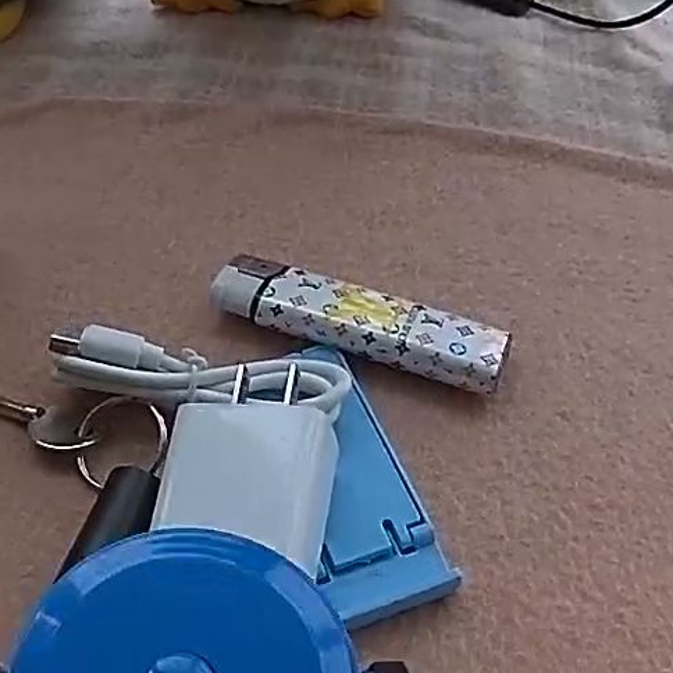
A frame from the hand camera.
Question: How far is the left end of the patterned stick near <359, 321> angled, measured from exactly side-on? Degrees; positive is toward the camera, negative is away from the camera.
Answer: -12

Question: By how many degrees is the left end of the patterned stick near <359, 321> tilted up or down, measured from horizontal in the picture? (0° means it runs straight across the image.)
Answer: 17° up

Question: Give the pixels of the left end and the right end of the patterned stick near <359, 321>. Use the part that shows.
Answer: <213, 277> and <504, 369>

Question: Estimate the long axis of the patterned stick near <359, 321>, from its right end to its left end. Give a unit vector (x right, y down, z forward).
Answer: x=-0.93, y=-0.29, z=0.22

